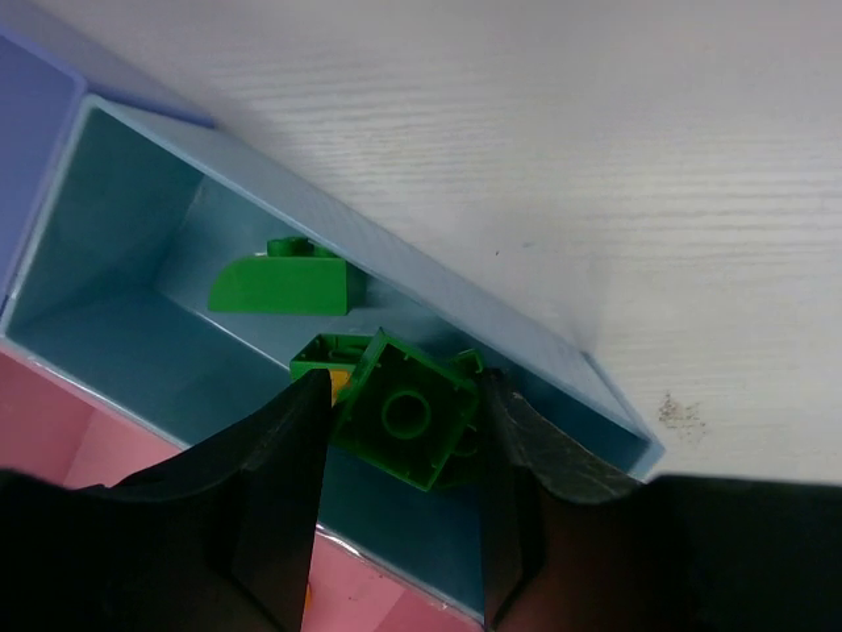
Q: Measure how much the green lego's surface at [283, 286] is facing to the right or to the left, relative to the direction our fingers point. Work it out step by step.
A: Normal (right, down, forward): [-0.09, 0.20, -0.98]
Fingers: [0.00, -0.76, 0.65]
Result: 7° to the left
